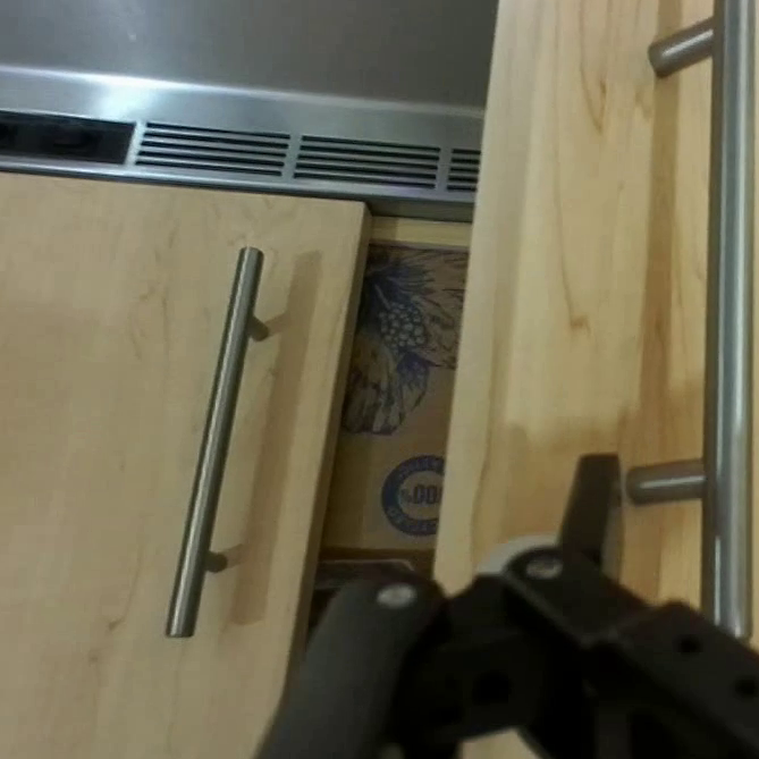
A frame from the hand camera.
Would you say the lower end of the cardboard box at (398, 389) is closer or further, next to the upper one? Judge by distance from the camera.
Closer.
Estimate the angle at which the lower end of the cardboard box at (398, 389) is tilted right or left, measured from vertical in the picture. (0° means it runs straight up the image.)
Left by 8°.
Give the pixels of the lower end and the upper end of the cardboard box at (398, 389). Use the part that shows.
(375, 562) and (421, 218)
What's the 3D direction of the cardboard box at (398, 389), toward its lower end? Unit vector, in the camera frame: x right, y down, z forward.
[-0.13, 0.93, -0.34]
